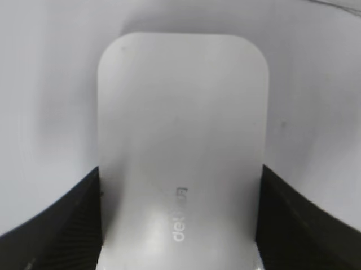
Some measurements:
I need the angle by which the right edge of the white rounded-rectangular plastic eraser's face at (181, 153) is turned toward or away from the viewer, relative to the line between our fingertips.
Toward the viewer by 2 deg.
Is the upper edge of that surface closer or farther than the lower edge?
Closer.
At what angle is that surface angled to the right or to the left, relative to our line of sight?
To the left by 1 deg.
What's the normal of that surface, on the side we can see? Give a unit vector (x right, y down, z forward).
[-0.01, 0.18, -0.98]
